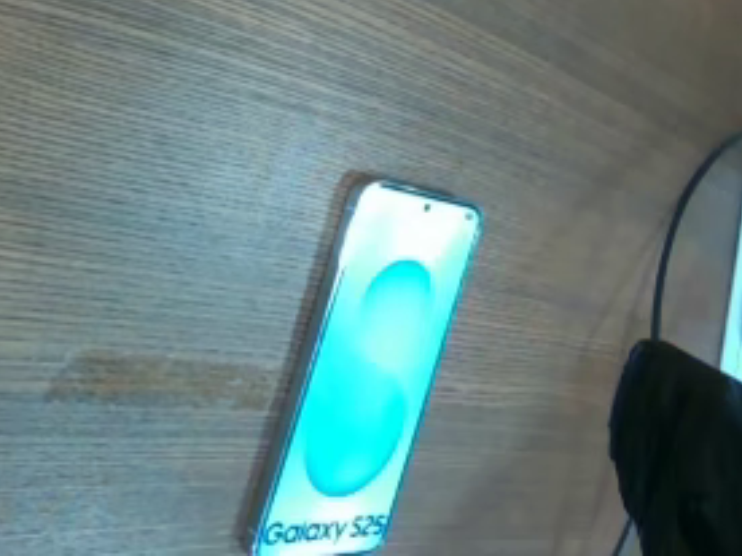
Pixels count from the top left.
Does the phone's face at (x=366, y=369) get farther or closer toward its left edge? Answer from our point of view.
Closer.
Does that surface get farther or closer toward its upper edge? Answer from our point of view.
Closer.
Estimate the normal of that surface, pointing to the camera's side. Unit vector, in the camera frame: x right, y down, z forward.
[0.67, 0.31, -0.67]
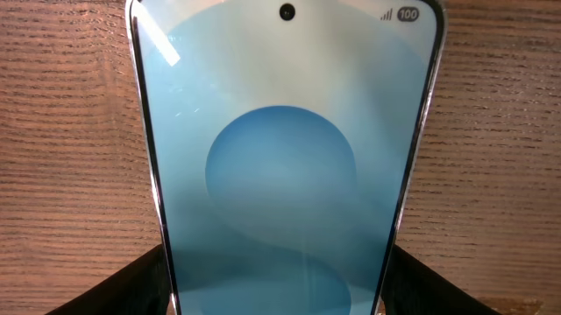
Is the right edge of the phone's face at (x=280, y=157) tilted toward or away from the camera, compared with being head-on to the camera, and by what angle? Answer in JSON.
{"direction": "away", "degrees": 1}
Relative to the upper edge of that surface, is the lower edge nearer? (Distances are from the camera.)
No.
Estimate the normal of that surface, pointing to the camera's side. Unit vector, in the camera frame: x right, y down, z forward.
[0.02, 0.37, -0.93]
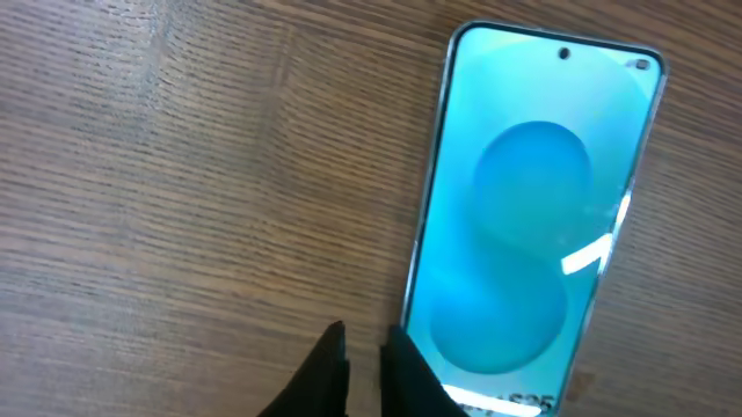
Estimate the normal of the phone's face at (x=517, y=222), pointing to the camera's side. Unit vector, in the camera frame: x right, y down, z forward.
[0.06, 0.26, -0.96]
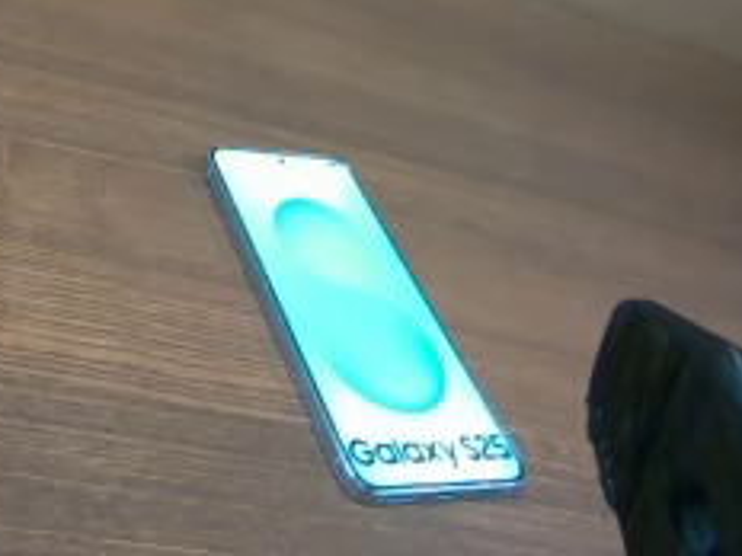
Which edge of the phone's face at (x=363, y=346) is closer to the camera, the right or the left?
Left.
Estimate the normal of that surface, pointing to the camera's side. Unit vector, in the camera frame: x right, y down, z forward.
[0.48, -0.65, -0.59]
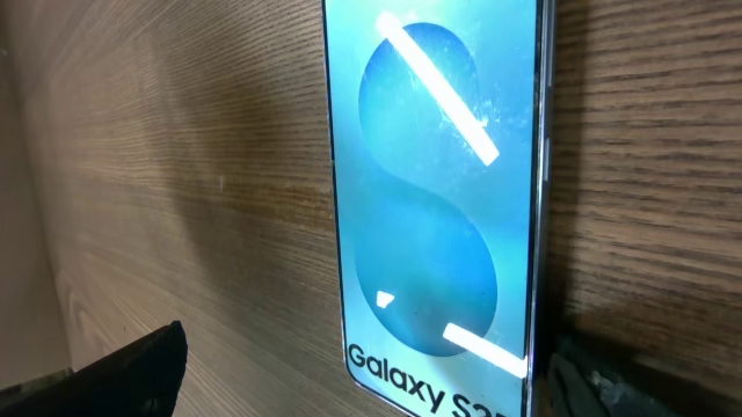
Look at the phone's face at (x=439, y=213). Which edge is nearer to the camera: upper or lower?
Upper.
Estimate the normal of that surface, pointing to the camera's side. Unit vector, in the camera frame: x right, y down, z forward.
[-0.65, 0.18, -0.73]
